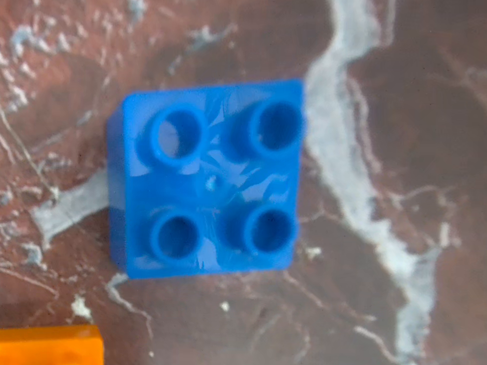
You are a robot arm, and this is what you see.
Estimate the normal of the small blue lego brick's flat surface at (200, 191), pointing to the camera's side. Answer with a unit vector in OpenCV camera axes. x=0.47, y=-0.07, z=-0.88
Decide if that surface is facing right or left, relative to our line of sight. right
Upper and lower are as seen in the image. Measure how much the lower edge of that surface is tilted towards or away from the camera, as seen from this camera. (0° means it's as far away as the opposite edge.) towards by 4 degrees
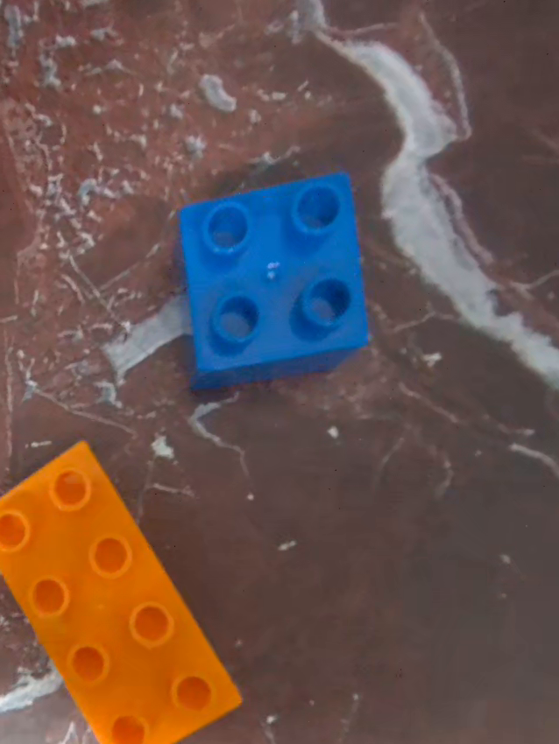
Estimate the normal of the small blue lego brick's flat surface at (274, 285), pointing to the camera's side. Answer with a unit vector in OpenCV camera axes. x=0.02, y=-0.17, z=-0.98
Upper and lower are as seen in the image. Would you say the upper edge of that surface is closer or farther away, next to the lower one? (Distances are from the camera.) farther away
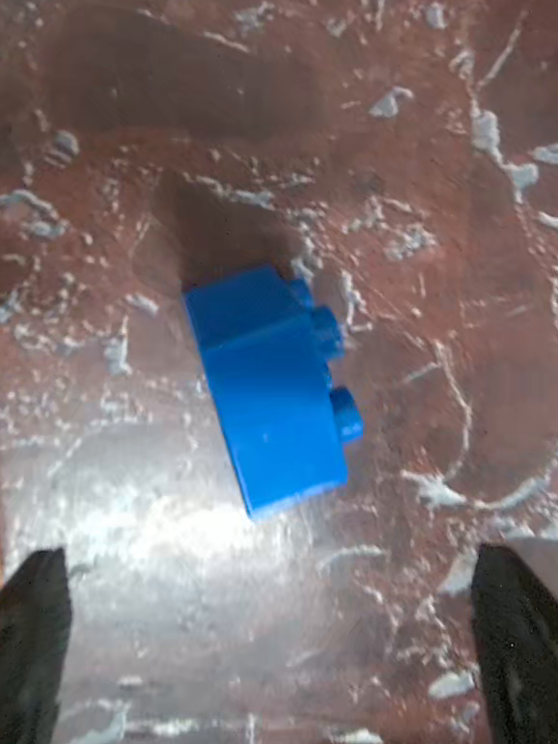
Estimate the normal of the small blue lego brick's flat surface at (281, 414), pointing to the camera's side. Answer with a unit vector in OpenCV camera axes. x=0.22, y=0.41, z=-0.89
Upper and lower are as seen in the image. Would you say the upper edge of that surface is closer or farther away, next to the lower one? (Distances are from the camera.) closer
